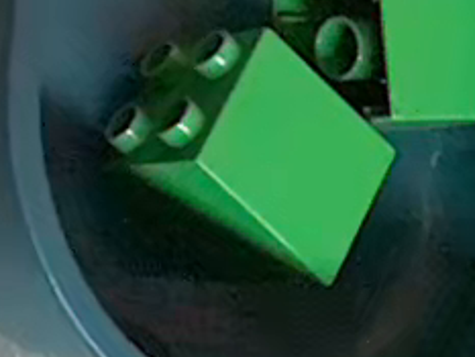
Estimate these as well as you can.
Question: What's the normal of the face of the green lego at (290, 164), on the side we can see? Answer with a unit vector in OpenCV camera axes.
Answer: x=0.64, y=-0.04, z=-0.77

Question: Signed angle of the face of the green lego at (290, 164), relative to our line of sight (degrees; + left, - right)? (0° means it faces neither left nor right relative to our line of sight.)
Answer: -42

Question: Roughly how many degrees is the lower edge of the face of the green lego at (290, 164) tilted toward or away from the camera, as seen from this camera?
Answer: toward by 4°

